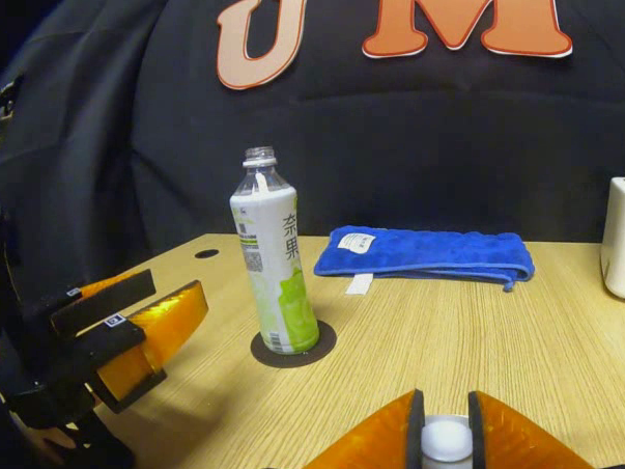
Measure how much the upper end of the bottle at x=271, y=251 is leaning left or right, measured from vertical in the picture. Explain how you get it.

Ends: upper x=260, y=146; lower x=295, y=353
Result: 10 degrees left

